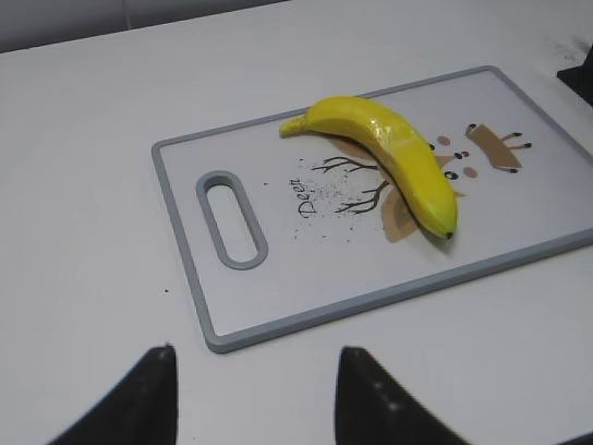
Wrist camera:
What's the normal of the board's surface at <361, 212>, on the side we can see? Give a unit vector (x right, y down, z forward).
(0.03, -0.65, -0.76)
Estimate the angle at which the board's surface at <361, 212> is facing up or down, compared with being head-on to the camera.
Up by 42 degrees
